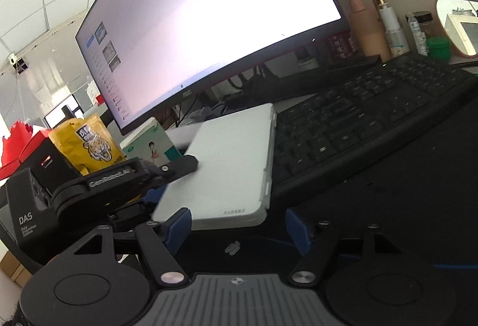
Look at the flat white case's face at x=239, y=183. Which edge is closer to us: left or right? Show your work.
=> Normal (right, down, forward): (-0.21, -0.69, -0.69)
Result: The right edge.
